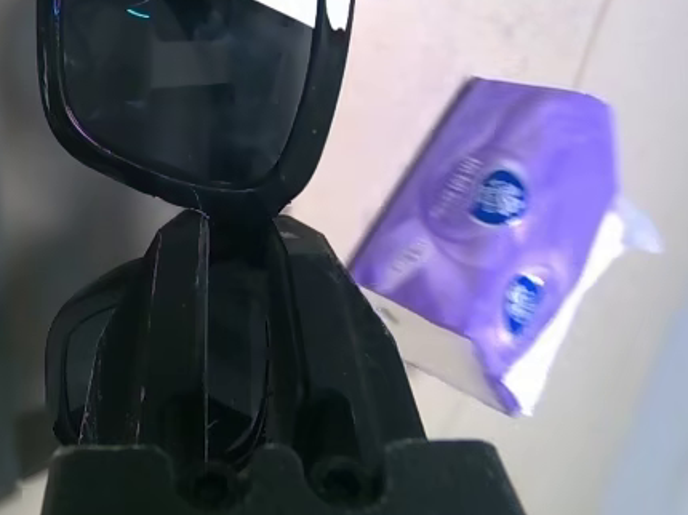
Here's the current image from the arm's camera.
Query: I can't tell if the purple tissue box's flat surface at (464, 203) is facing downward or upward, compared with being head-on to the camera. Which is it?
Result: up
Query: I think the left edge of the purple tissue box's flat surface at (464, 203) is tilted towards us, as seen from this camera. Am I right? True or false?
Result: false
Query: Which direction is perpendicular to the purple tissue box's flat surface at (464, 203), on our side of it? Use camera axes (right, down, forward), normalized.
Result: x=-0.31, y=-0.44, z=-0.84
